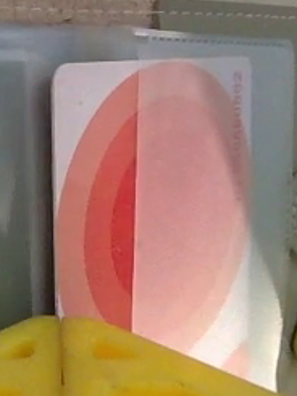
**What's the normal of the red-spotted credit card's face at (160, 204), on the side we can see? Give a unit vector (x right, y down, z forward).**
[0.69, 0.17, -0.70]

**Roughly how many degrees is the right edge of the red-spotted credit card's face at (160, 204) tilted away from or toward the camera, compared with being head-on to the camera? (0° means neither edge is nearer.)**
away from the camera by 46°

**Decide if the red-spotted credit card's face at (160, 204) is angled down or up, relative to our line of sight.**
down

